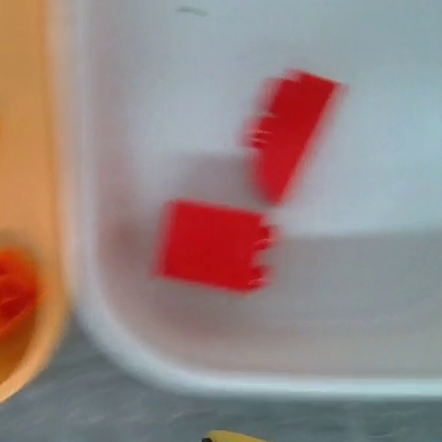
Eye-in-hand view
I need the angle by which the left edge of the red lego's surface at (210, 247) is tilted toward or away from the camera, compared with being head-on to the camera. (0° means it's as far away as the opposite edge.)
1 deg toward
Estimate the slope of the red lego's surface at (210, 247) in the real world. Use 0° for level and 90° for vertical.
0 deg
